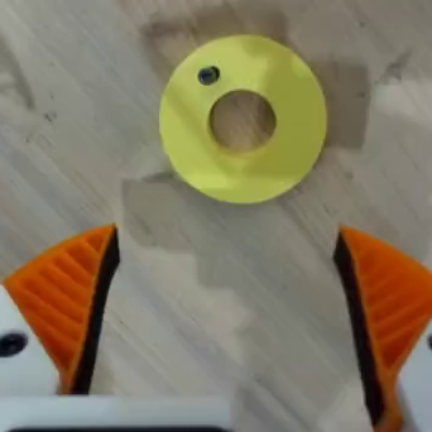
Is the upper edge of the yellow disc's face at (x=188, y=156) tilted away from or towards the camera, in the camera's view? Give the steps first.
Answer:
Normal (right, down, forward): (-0.10, 0.37, -0.92)
Result: towards
